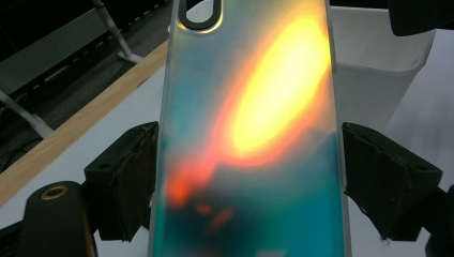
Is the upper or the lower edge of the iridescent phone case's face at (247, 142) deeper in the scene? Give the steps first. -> Normal (right, down, forward): (0.00, -0.23, -0.97)
Result: The upper edge
